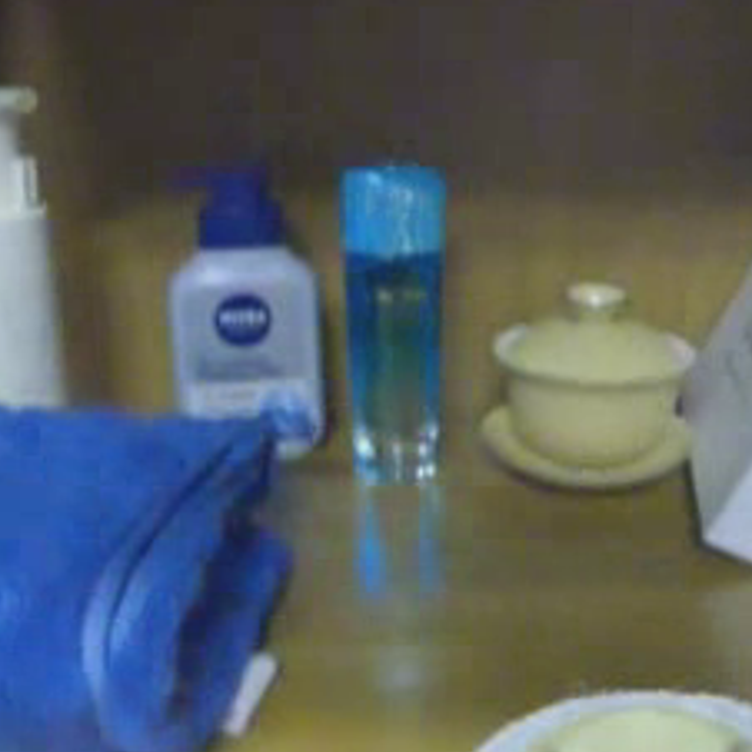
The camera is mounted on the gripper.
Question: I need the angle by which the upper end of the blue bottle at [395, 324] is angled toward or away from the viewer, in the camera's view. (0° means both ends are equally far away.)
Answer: toward by 23 degrees

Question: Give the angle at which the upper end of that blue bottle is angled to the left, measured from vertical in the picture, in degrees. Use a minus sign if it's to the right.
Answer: 1

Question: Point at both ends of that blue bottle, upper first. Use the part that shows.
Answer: [396, 164] and [398, 485]

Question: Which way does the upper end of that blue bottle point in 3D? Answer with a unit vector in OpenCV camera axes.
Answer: x=-0.03, y=-0.90, z=-0.43

